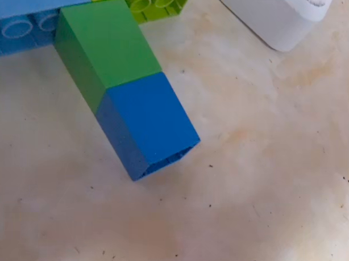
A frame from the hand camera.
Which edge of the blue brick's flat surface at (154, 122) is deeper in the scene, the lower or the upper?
upper

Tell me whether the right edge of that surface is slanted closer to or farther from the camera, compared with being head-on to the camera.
farther

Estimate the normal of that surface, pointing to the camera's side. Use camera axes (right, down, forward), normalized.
[0.32, -0.34, -0.88]

